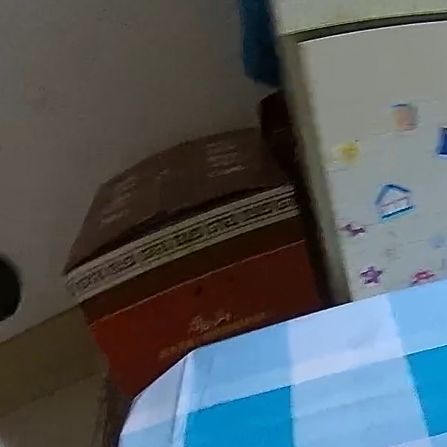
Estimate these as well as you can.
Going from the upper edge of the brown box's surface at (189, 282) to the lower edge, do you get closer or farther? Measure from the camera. farther
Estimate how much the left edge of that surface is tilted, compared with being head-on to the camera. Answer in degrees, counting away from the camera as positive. 0
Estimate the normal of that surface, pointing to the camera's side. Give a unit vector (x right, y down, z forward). (0.04, 0.31, -0.95)
